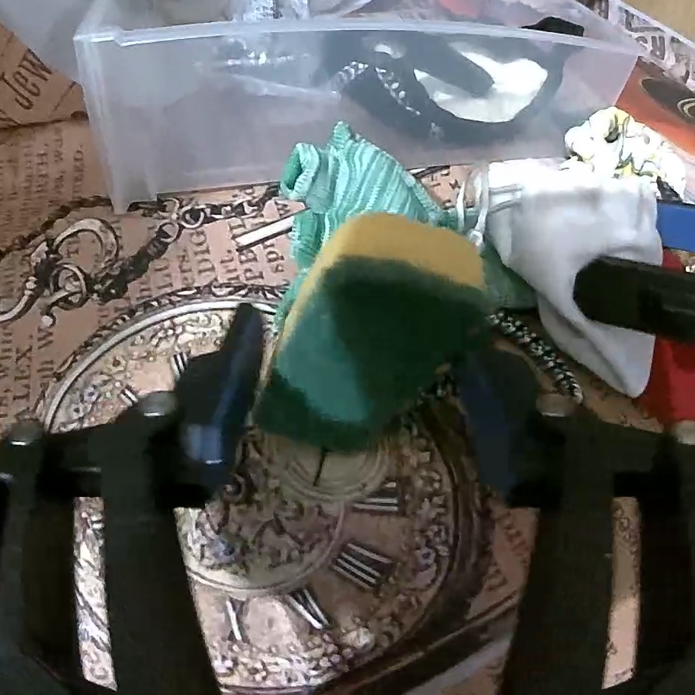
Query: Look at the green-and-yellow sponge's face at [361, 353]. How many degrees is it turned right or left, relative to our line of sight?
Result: Left by 3 deg
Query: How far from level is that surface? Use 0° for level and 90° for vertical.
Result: 75 deg
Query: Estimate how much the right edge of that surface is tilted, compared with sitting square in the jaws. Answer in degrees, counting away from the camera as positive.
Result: -3
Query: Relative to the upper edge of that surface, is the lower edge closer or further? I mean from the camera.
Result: Further
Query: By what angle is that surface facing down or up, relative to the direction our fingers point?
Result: Down by 10 deg
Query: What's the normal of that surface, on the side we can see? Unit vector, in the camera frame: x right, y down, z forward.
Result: (-0.07, 0.69, -0.72)
